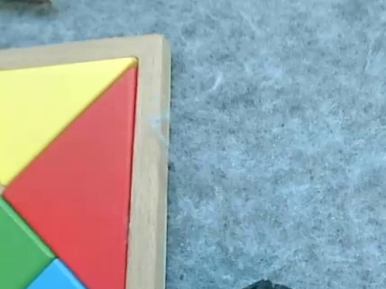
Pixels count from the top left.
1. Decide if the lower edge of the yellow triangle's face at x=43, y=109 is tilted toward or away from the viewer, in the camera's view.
Toward.
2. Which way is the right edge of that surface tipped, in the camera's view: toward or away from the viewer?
Toward.
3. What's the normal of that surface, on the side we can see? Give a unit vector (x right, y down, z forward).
[-0.29, -0.40, -0.87]
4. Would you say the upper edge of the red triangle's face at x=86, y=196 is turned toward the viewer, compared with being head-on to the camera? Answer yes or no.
No.
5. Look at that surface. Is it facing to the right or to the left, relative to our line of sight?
Left.
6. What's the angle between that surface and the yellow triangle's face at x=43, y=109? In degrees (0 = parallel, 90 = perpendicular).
1 degree.
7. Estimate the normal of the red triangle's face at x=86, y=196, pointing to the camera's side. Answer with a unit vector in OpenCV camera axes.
[-0.28, -0.39, -0.88]
